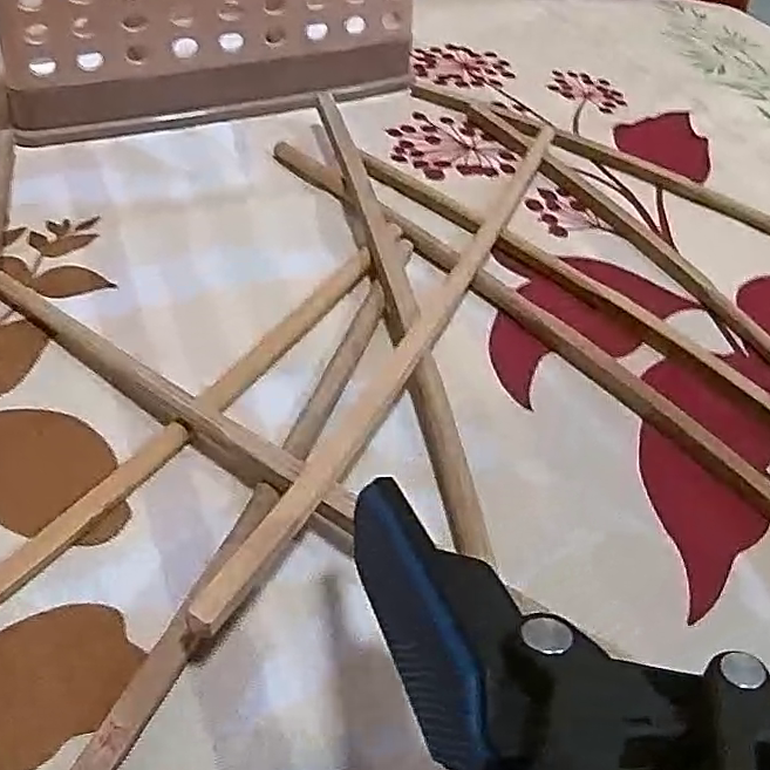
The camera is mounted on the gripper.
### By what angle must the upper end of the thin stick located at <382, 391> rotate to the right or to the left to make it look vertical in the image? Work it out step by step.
Ends: upper <551, 133>; lower <190, 633>
Result: turn it 36 deg to the left

